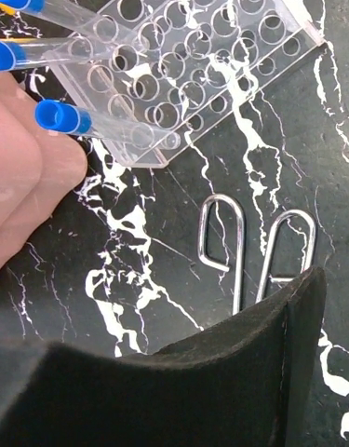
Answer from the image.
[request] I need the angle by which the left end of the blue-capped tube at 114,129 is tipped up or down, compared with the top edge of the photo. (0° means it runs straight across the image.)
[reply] up by 12°
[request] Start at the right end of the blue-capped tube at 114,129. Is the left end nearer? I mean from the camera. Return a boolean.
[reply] true
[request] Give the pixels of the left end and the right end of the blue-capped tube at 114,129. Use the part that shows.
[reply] 34,112 and 180,143
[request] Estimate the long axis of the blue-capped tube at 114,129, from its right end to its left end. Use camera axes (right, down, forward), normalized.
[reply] [-0.52, 0.08, -0.85]
